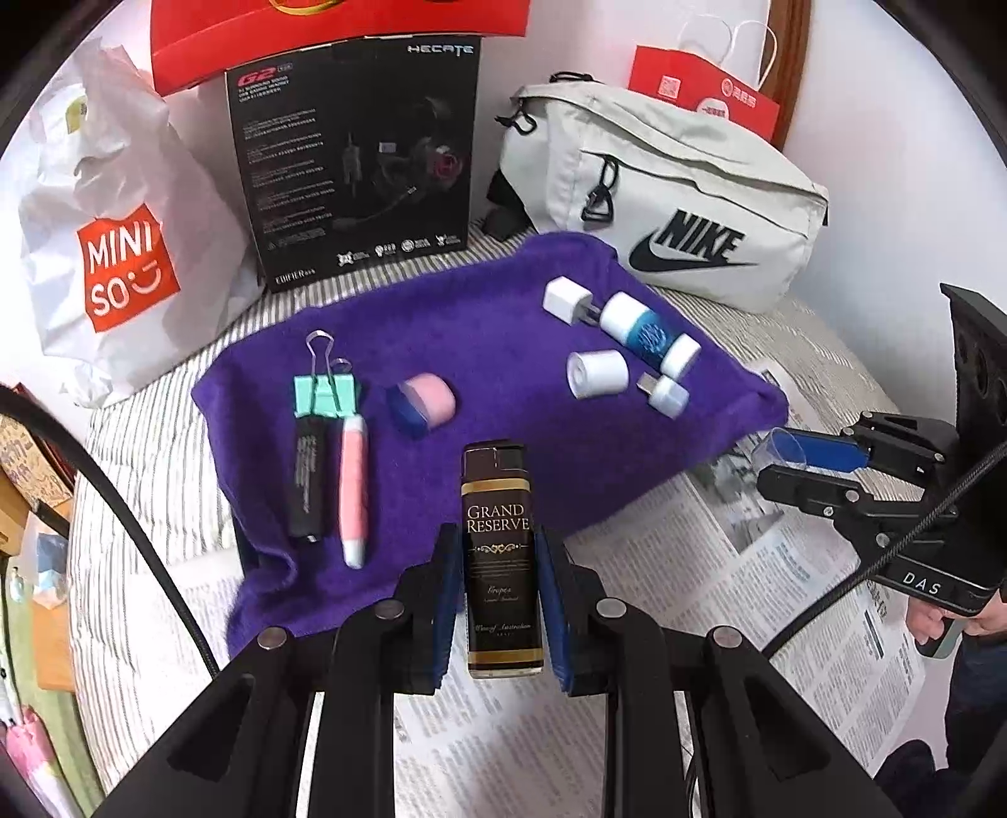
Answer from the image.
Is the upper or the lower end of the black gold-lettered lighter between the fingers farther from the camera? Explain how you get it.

Ends: lower (506, 677); upper (494, 440)
Axis, upper to lower (right, down, forward): x=0.06, y=0.84, z=-0.55
Result: Upper.

